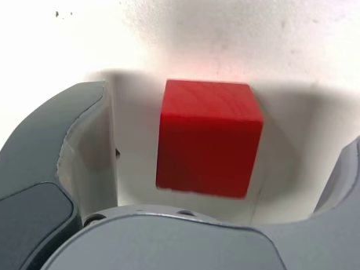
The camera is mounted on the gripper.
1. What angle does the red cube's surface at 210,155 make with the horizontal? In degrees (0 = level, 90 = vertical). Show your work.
Normal (right, down, forward): x=0.06, y=0.42, z=-0.91
Up: x=-0.03, y=0.51, z=-0.86
Result: 8 deg
